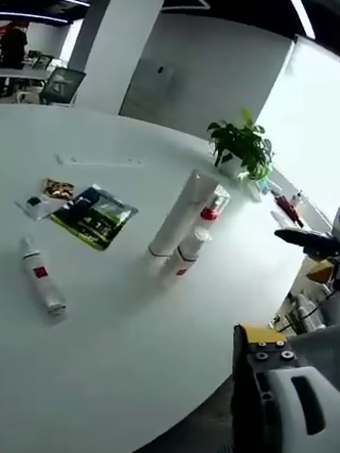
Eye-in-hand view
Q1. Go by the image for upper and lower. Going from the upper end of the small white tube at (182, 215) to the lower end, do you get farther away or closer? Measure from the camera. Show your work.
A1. Ends: lower (155, 256); upper (207, 174)
Axis, upper to lower (right, down, forward): (-0.45, 0.72, 0.52)
Result: Farther away.

